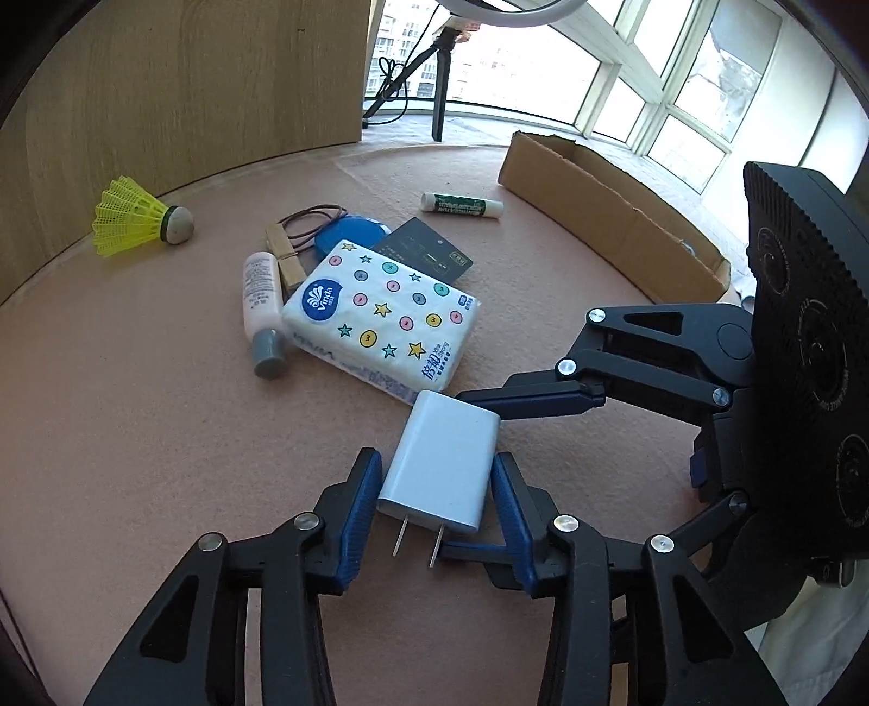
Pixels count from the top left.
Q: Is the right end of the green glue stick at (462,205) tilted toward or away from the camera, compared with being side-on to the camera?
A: Away
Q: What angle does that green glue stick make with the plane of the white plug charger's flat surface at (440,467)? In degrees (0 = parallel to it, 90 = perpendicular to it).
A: 3°
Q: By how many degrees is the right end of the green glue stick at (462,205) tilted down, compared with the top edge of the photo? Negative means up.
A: 6
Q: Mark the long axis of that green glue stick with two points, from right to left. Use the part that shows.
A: (503,210) and (420,201)
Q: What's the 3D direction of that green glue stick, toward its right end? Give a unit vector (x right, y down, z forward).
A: [0.95, -0.06, 0.31]
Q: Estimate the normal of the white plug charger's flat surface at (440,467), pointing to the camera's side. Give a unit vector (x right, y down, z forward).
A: [0.17, -0.59, -0.79]
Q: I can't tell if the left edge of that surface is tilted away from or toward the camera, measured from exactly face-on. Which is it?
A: Toward
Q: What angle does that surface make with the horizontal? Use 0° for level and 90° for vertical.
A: 3°
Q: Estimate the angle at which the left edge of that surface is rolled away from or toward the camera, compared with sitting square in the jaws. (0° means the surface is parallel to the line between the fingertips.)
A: Toward by 9°
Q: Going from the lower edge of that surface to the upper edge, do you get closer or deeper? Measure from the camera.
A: Deeper
